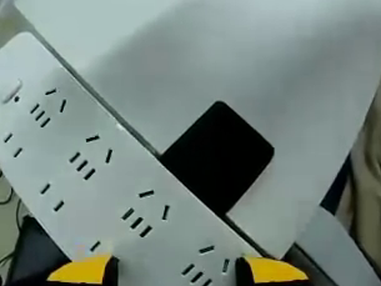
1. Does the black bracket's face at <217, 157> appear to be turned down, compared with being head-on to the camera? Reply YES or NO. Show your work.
Normal (right, down, forward): [0.12, -0.27, -0.96]
Result: NO
